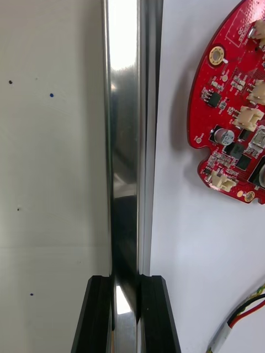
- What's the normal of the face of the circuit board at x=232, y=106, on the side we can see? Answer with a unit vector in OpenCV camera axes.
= x=0.13, y=0.32, z=-0.94
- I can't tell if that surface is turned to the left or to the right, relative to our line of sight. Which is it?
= right
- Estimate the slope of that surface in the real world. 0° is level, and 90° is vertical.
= 2 degrees
